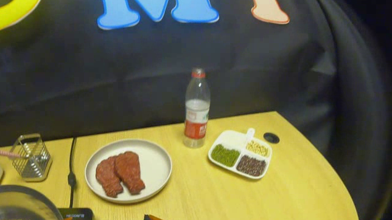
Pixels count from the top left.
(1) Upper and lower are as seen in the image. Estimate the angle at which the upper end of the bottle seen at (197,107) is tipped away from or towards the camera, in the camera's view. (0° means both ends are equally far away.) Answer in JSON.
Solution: {"direction": "towards", "degrees": 17}
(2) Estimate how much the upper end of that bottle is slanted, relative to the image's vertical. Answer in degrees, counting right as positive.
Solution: 3
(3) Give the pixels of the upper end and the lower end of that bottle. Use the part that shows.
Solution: (198,68) and (193,147)
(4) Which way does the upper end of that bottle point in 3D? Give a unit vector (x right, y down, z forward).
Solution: [0.07, -0.95, -0.29]
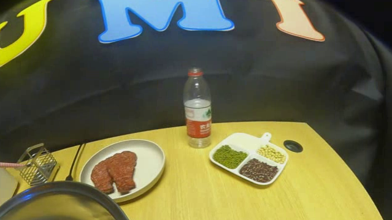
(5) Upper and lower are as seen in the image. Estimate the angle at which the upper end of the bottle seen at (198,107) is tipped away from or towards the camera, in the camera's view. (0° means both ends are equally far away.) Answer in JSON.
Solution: {"direction": "towards", "degrees": 13}
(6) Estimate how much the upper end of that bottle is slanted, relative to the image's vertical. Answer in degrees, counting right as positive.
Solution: -4
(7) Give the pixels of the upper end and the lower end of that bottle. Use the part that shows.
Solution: (194,68) and (199,147)
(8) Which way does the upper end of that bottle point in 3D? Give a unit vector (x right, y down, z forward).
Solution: [-0.04, -0.97, -0.23]
